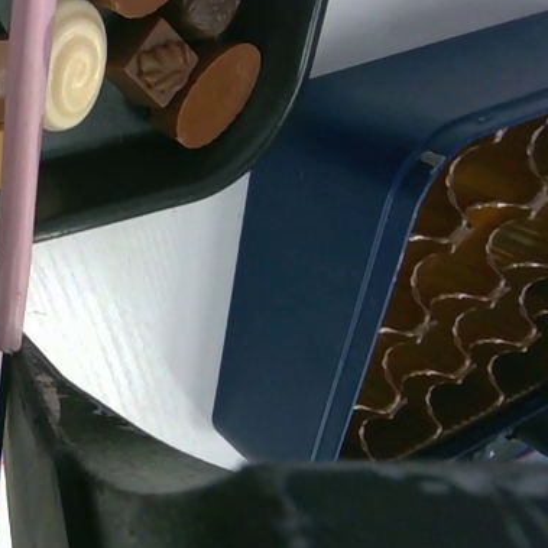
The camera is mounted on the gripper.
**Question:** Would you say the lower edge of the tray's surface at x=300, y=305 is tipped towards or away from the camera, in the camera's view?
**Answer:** Away from the camera

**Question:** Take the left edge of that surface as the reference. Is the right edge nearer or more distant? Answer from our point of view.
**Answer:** Nearer

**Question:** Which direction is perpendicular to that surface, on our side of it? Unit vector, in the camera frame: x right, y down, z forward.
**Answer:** x=-0.68, y=0.31, z=-0.66

